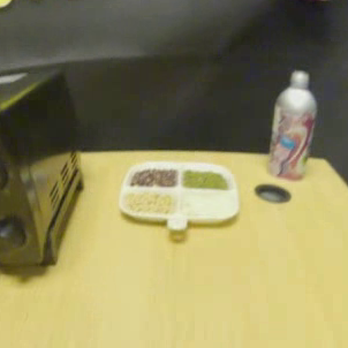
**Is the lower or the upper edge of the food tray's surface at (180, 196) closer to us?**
Lower.

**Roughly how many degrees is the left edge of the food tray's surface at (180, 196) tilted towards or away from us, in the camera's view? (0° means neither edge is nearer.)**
1 degree towards.

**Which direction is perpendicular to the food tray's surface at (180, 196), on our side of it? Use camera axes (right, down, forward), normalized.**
[-0.01, -0.89, -0.45]

